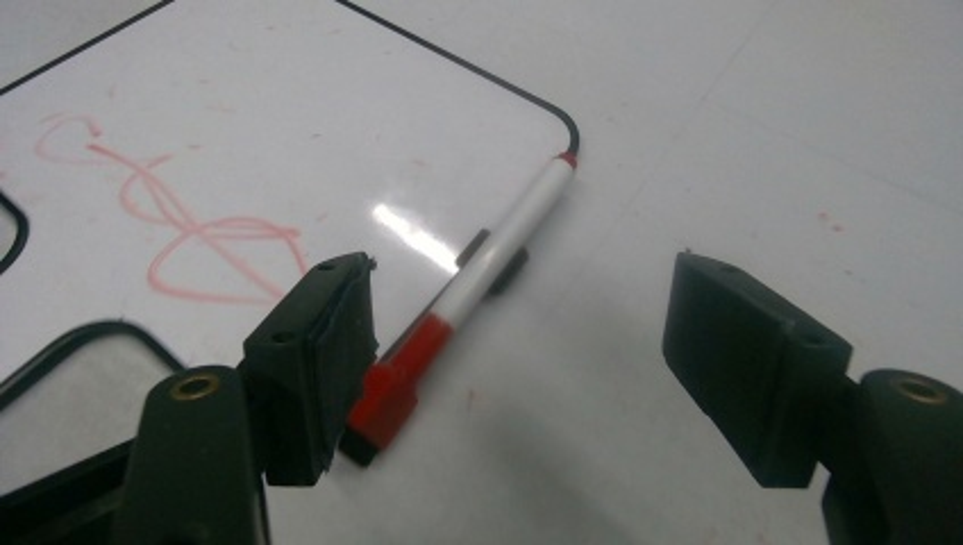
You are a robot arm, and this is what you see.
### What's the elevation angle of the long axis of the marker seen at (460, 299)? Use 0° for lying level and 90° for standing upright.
1°

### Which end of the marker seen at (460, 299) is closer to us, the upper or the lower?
lower

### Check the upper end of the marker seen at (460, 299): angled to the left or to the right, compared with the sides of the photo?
right

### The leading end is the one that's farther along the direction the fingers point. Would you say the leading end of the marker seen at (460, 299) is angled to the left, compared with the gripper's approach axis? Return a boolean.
false

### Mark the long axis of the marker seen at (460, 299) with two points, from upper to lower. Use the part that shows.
(572, 154) and (342, 451)

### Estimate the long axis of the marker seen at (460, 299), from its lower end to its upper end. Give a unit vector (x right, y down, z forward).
[0.55, -0.71, 0.44]

